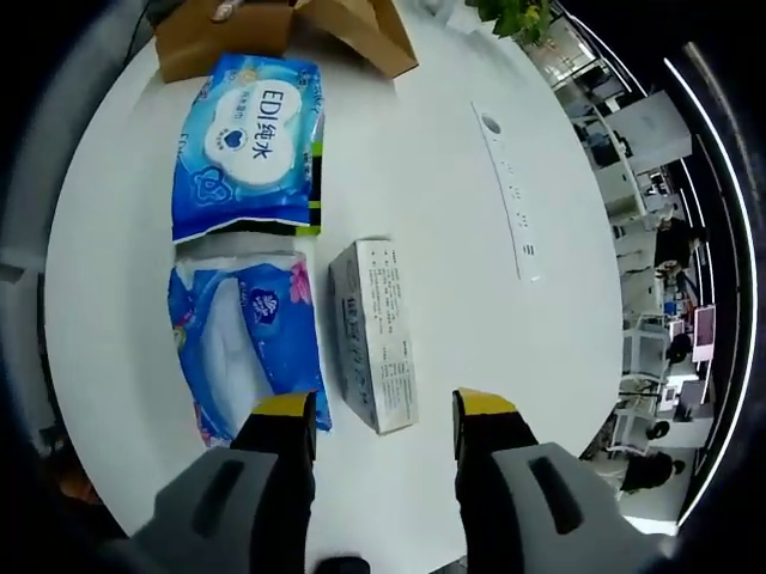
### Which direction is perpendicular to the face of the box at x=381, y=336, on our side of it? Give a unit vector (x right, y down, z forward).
[0.40, -0.12, -0.91]

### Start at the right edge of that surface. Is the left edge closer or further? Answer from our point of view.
closer

